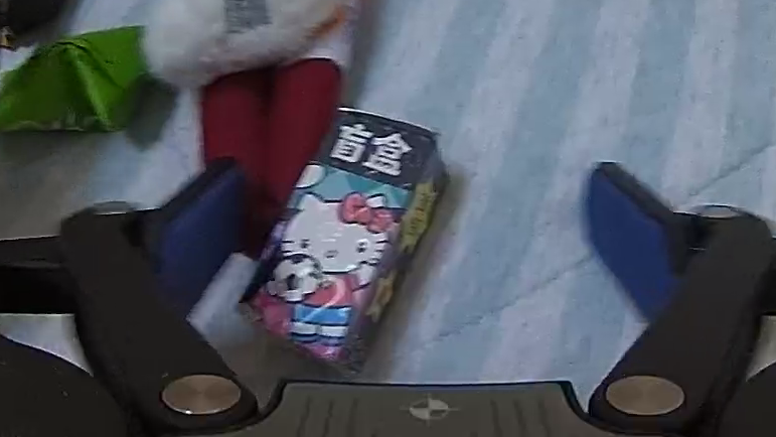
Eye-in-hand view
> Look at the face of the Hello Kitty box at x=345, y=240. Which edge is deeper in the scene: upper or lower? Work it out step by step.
Normal (right, down, forward): x=-0.17, y=-0.38, z=-0.91
Result: Upper
